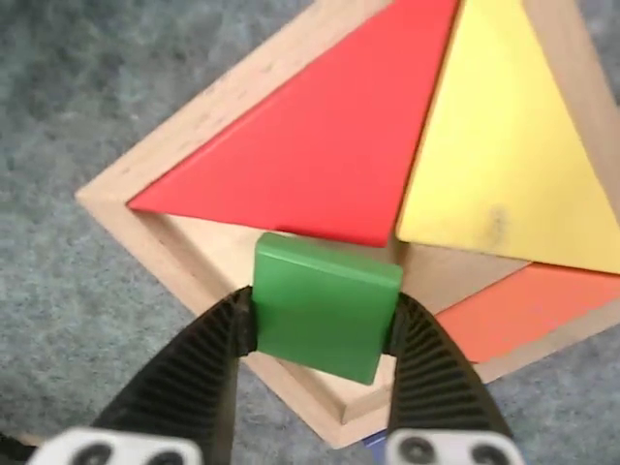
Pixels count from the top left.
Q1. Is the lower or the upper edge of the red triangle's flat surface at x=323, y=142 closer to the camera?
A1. The upper edge.

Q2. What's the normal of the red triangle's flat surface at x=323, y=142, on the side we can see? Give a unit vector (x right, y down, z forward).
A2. x=-0.02, y=0.43, z=-0.90

